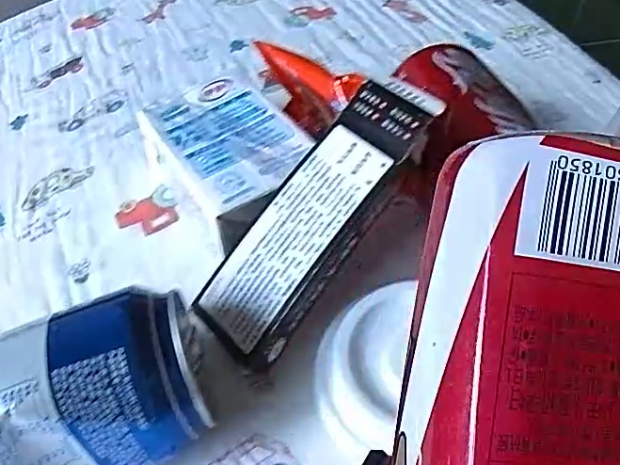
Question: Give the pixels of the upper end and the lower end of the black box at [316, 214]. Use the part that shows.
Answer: [419, 84] and [226, 352]

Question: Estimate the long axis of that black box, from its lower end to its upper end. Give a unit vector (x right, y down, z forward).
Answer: x=0.59, y=-0.81, z=-0.02

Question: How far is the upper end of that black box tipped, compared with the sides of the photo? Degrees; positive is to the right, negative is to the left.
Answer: 36

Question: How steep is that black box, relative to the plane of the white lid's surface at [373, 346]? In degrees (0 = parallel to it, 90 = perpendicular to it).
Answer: 31 deg

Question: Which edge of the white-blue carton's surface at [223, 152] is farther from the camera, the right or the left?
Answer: the left edge

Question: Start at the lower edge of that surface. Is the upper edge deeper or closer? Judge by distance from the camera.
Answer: deeper

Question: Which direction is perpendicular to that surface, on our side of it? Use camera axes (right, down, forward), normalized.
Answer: x=-0.08, y=-0.69, z=-0.72

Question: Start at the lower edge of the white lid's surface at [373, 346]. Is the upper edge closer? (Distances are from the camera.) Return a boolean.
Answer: false

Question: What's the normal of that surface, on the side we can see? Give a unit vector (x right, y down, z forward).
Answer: x=-0.04, y=-0.64, z=-0.76

